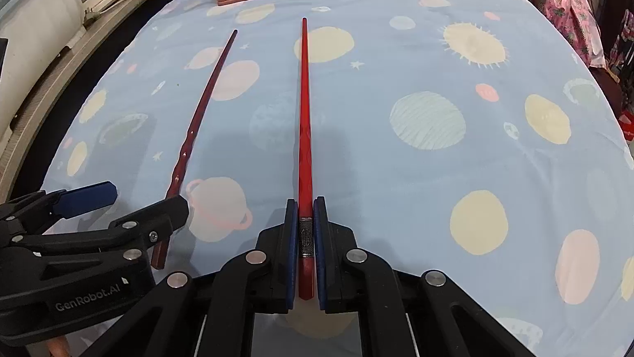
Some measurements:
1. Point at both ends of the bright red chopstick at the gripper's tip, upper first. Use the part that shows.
(304,18) and (306,300)
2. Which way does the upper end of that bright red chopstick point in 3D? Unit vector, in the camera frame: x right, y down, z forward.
(-0.03, -0.87, 0.49)
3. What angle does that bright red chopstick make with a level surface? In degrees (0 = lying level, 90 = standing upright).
3°
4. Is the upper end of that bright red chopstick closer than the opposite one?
no
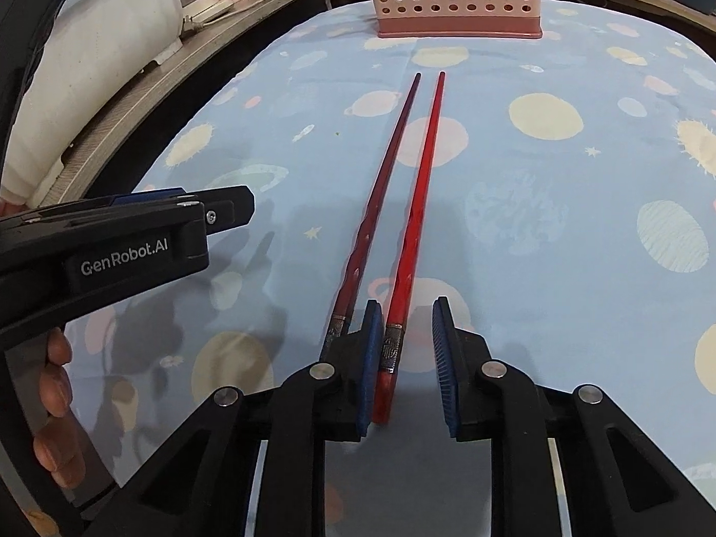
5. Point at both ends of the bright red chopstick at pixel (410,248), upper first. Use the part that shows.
(442,71) and (377,423)
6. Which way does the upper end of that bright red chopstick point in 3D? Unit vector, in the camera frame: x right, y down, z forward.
(0.24, -0.88, 0.42)
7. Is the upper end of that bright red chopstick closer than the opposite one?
no
